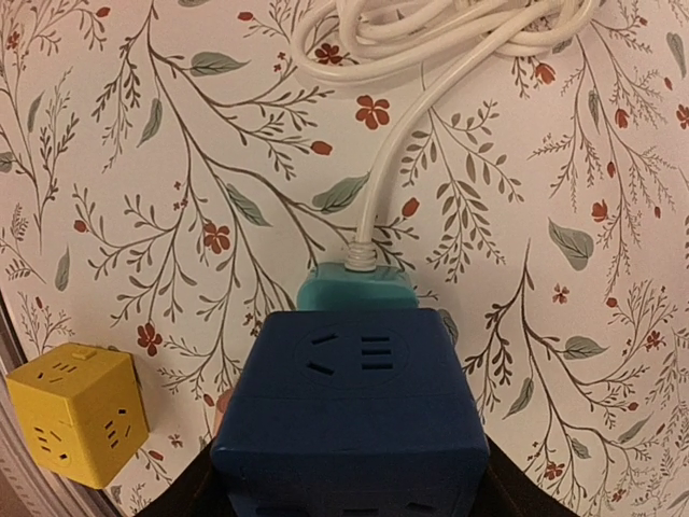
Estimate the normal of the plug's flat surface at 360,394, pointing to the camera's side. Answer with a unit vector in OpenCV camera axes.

(-0.02, -0.93, -0.37)

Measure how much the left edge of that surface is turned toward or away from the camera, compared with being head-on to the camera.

0 degrees

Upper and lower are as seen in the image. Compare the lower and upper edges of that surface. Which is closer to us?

lower

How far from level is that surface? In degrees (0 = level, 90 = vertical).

77 degrees

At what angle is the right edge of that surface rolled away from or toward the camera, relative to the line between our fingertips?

0 degrees

